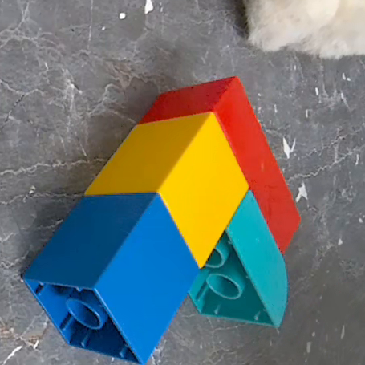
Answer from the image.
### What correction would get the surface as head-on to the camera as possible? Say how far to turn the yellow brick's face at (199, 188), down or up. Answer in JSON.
{"turn": "down", "degrees": 5}

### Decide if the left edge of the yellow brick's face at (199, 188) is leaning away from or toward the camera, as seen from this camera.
toward

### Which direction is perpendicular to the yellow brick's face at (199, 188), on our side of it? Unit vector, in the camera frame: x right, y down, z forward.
x=0.80, y=-0.06, z=-0.59

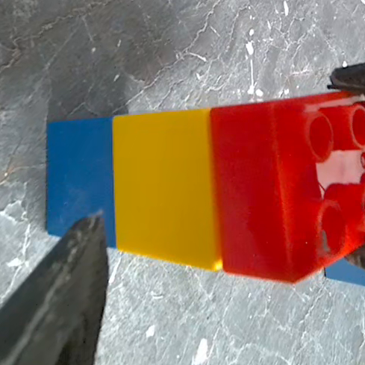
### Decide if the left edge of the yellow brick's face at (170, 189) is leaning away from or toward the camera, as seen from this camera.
away

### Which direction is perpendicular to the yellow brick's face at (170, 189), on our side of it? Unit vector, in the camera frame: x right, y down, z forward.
x=-0.78, y=0.13, z=-0.61

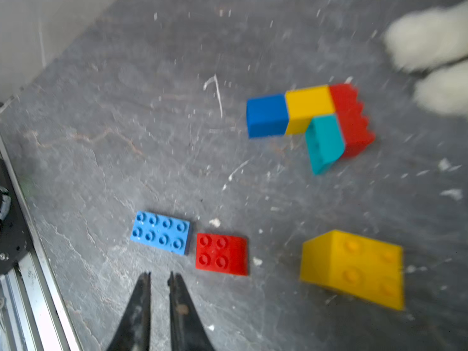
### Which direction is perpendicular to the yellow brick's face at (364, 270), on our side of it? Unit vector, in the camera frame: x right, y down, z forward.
x=-0.01, y=-0.41, z=-0.91

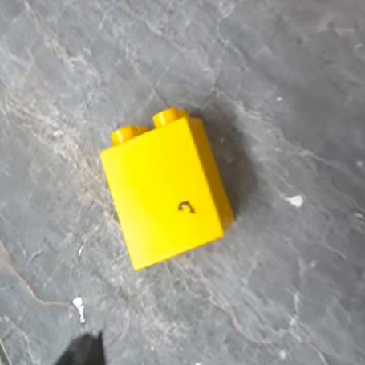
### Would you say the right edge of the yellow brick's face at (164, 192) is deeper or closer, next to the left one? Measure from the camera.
closer

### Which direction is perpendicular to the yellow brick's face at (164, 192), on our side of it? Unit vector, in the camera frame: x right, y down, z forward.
x=-0.21, y=0.11, z=-0.97

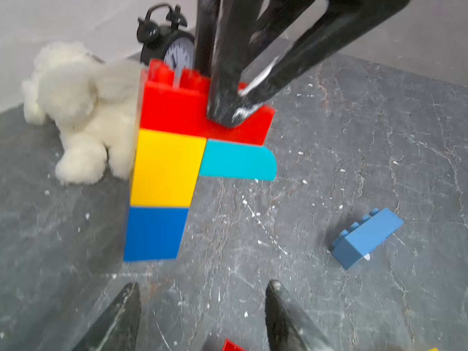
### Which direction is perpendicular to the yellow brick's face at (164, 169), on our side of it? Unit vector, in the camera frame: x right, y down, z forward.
x=0.36, y=0.49, z=-0.79

